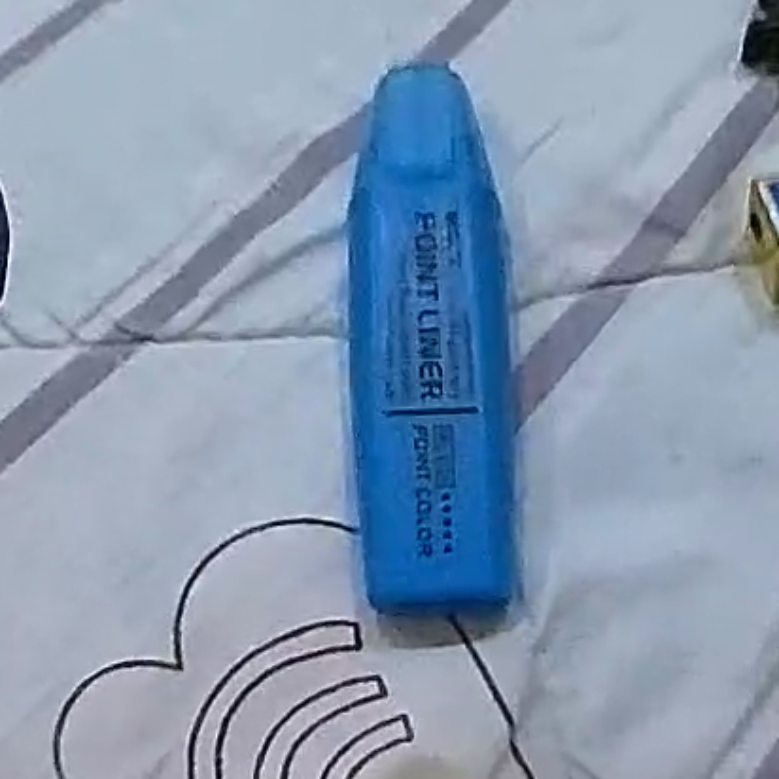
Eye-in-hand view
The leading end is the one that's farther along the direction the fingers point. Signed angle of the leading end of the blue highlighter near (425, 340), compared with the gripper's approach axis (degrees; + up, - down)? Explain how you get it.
Ends: upper (417, 64); lower (436, 611)
Axis, lower to upper (right, down, forward): (-0.01, -0.90, 0.44)
Fingers: (0.05, -0.69, 0.73)
Result: 21
